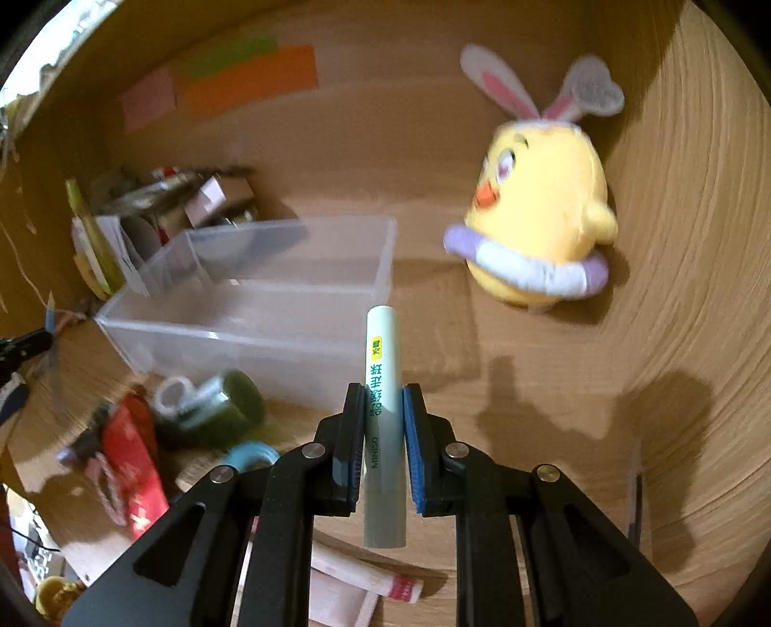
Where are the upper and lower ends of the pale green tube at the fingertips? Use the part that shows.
(382, 305) and (388, 548)
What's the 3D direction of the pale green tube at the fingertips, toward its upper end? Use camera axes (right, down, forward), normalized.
(-0.03, -0.82, 0.58)
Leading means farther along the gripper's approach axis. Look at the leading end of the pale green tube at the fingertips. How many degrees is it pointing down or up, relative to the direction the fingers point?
up by 41°
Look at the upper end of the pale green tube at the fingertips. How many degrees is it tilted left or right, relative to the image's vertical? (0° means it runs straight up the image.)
left by 1°
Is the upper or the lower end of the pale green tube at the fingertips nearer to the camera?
the lower end
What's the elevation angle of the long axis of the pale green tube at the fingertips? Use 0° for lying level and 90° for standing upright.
14°
